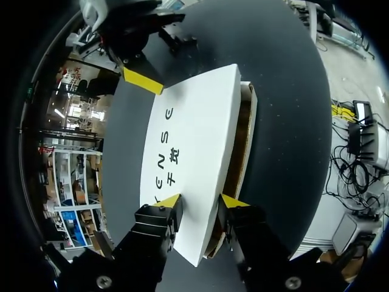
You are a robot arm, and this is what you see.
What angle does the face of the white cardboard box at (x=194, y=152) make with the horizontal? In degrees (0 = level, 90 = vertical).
5 degrees
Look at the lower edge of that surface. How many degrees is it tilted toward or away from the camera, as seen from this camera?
4 degrees toward the camera
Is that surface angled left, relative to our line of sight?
yes
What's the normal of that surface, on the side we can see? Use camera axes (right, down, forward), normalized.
x=-0.66, y=-0.09, z=-0.75
